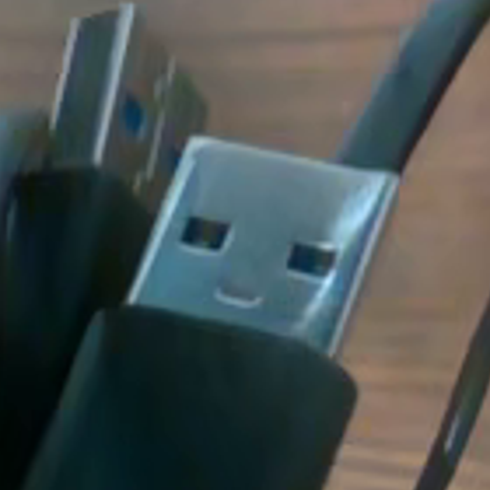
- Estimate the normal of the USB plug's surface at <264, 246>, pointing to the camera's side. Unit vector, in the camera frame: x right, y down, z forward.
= (0.05, -0.43, -0.90)
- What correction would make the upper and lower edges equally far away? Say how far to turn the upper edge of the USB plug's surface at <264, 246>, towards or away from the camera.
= Turn it towards the camera by 25 degrees.
